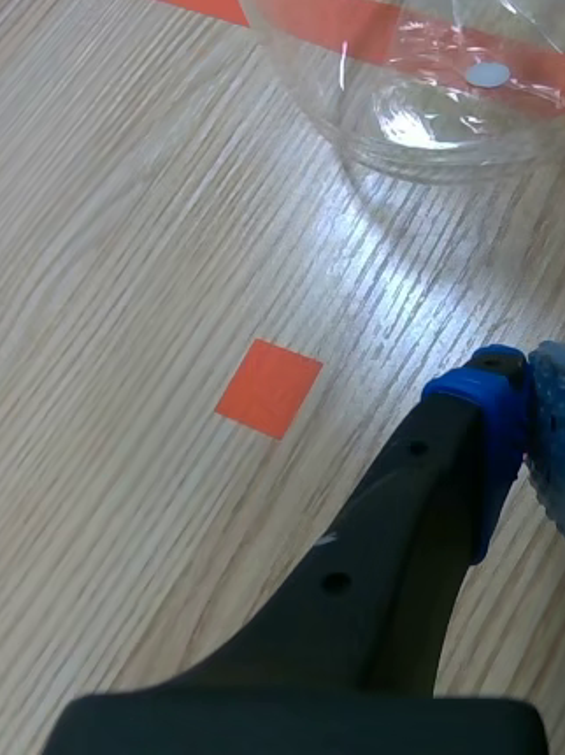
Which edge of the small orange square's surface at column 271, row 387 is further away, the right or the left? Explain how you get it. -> Normal (right, down, forward): x=-0.44, y=-0.31, z=-0.84
Result: left
